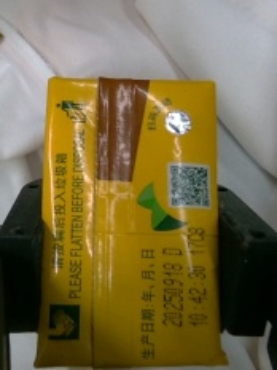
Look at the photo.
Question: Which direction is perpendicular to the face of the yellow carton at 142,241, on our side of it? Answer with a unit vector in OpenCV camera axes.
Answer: x=0.16, y=-0.09, z=-0.98

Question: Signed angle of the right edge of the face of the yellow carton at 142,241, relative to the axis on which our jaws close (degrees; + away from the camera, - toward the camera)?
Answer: 0

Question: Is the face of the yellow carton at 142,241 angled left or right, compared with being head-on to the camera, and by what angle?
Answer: right by 10°

